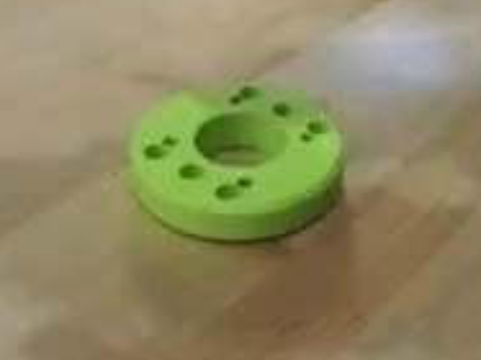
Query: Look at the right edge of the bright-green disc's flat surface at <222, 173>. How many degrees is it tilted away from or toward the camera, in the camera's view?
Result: Toward by 1°.
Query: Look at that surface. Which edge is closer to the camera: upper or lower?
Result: Lower.
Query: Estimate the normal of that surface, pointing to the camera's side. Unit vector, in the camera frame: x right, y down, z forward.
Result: (0.00, -0.75, -0.66)
